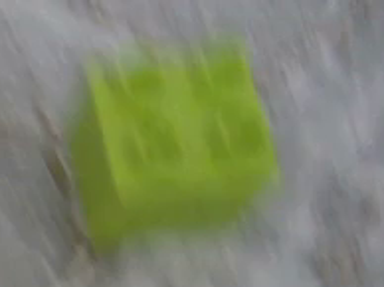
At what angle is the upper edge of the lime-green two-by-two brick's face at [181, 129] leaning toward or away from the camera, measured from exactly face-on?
away from the camera by 39 deg
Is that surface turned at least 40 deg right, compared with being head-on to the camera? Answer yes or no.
no
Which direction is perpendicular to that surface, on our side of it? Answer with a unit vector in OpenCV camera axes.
[0.27, -0.60, -0.76]
